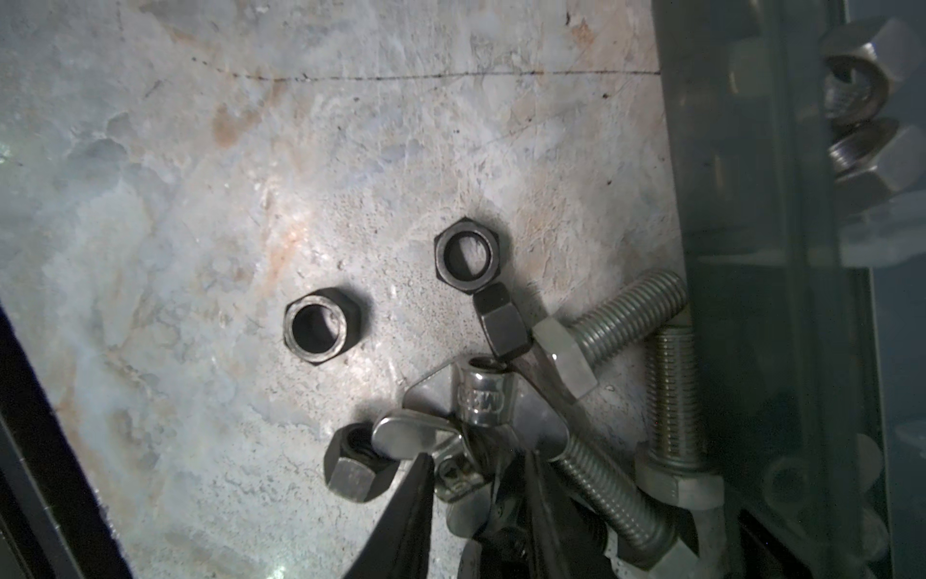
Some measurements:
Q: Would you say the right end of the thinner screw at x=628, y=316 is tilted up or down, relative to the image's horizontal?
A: up
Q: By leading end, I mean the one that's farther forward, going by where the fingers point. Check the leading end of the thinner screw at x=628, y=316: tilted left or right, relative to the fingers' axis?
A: right
